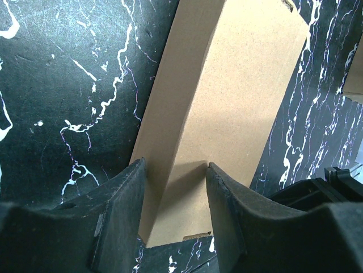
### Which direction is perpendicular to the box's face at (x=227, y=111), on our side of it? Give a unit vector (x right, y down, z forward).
x=0.58, y=0.28, z=-0.76

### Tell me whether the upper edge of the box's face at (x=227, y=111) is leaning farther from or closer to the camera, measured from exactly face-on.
Closer

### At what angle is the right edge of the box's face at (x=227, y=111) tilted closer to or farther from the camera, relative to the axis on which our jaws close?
Farther by 35 deg

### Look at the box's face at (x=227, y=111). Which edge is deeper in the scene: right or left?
Right

